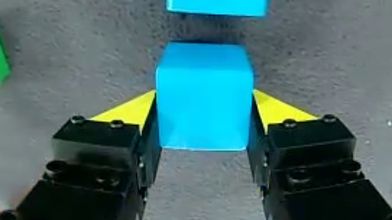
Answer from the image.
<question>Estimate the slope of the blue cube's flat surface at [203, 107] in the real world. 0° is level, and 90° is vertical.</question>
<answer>1°</answer>
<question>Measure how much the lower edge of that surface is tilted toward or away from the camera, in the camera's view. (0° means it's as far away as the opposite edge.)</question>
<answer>Away by 25°</answer>
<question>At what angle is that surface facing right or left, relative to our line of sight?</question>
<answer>Right by 2°</answer>
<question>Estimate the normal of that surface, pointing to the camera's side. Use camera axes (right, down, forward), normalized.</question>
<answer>[0.01, 0.42, -0.91]</answer>
